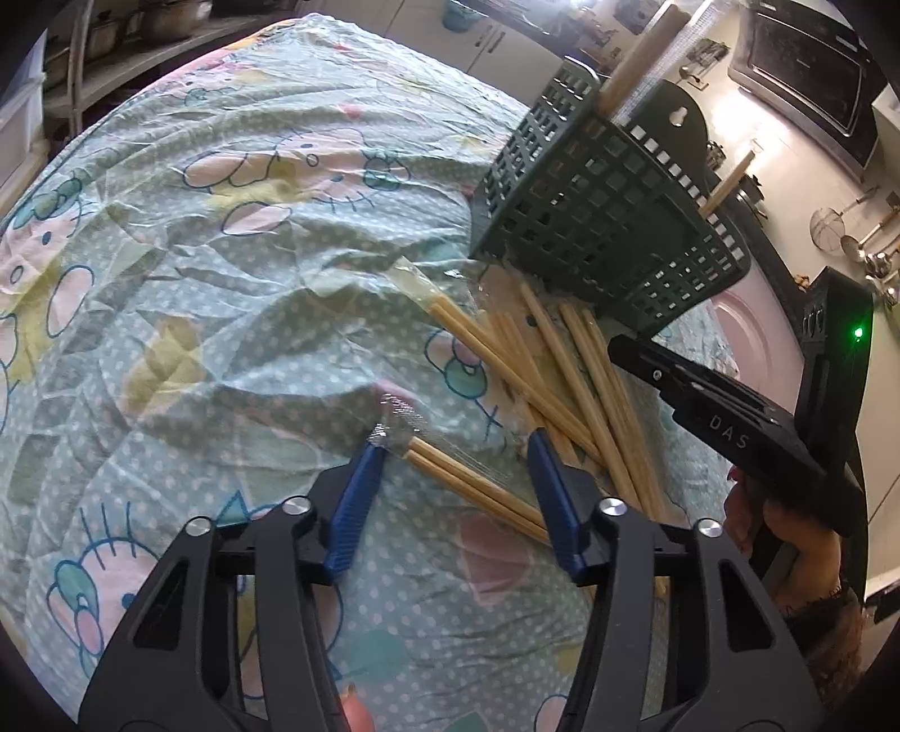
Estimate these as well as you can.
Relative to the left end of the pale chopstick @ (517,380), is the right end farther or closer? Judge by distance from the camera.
Farther
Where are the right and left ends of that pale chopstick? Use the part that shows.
(604,455) and (429,306)
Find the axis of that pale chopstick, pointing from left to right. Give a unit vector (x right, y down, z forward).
[0.77, 0.61, 0.20]
